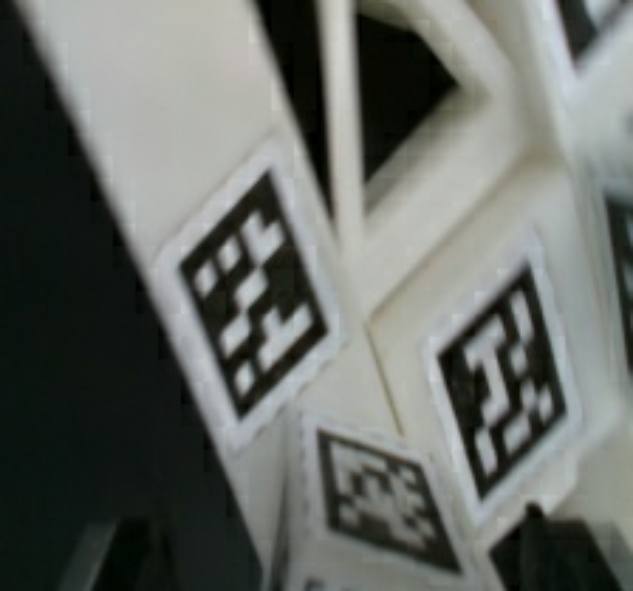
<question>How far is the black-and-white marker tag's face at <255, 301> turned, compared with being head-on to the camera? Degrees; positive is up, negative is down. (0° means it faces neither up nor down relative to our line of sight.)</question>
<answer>-14</answer>
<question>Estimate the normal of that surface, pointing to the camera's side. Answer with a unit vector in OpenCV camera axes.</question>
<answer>[0.08, 0.23, -0.97]</answer>
